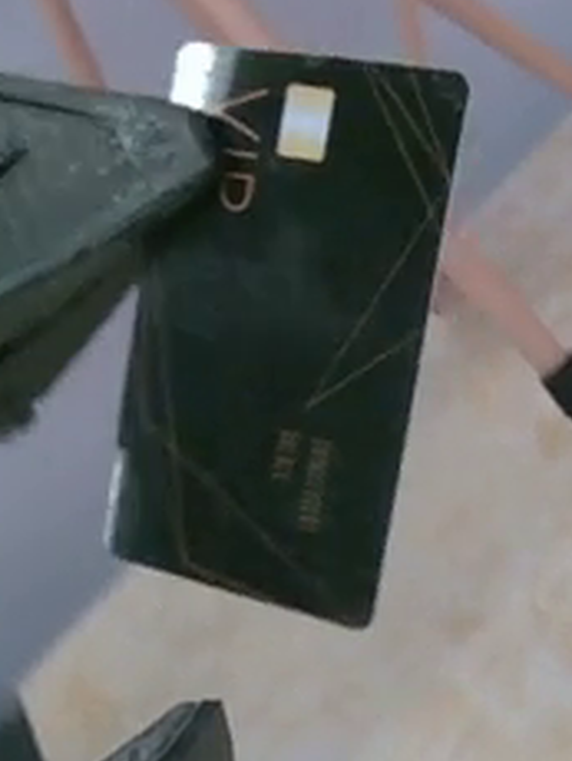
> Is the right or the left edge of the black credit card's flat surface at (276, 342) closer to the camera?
Right
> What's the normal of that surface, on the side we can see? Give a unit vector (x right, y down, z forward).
x=-0.47, y=-0.04, z=-0.88
